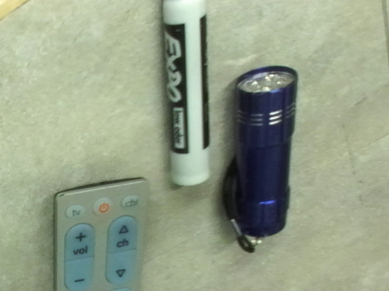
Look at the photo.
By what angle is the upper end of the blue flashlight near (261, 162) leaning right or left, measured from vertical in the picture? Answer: 5 degrees right.
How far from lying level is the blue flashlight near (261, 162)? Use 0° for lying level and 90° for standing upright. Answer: 1 degree.
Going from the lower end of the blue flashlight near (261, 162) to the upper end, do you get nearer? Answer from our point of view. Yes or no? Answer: Yes.
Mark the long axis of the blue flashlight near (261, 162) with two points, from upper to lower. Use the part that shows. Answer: (270, 66) and (253, 252)
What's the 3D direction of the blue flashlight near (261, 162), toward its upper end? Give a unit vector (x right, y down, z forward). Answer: [-0.04, -0.87, -0.50]
